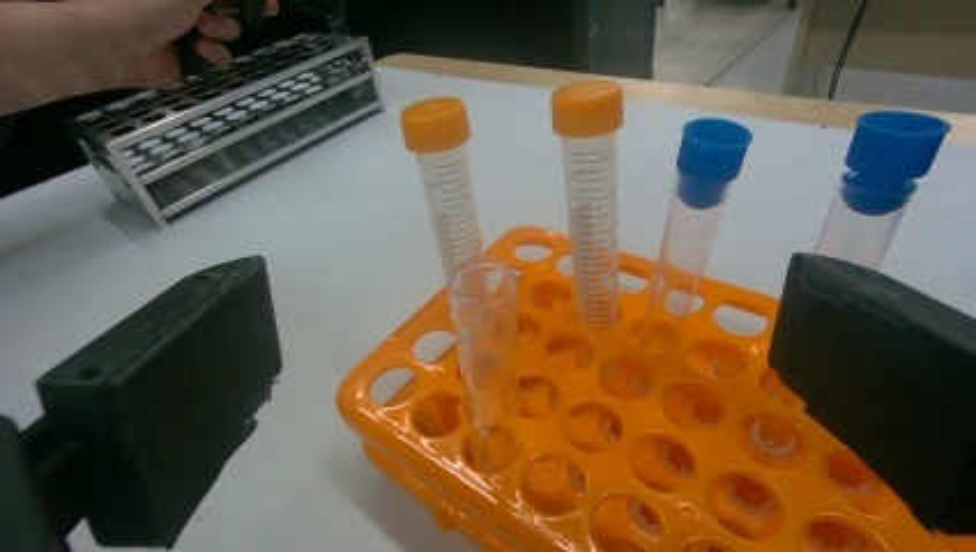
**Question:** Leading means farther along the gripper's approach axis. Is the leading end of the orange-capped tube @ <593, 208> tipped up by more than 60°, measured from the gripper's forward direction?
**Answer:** no

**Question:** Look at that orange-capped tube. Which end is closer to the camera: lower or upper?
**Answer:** the upper end

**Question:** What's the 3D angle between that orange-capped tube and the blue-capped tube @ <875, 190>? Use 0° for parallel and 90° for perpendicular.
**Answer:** 7°

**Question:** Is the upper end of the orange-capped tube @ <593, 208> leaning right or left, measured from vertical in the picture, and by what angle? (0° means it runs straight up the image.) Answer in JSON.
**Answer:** {"direction": "left", "degrees": 4}

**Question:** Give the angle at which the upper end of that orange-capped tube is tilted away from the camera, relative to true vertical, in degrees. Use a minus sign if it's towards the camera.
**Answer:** 5

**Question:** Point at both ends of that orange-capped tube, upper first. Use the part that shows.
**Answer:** <584, 81> and <600, 328>

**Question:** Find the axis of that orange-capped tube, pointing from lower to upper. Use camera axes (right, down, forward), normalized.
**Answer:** [-0.18, -0.81, -0.56]

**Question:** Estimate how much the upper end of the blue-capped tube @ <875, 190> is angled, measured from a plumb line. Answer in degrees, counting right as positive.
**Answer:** 1

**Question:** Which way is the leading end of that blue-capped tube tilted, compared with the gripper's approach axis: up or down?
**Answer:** down

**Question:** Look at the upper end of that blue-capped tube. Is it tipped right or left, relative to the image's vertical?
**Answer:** right

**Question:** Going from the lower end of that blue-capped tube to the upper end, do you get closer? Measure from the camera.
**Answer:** yes

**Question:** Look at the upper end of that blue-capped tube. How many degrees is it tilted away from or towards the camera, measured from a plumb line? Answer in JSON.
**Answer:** {"direction": "towards", "degrees": 1}

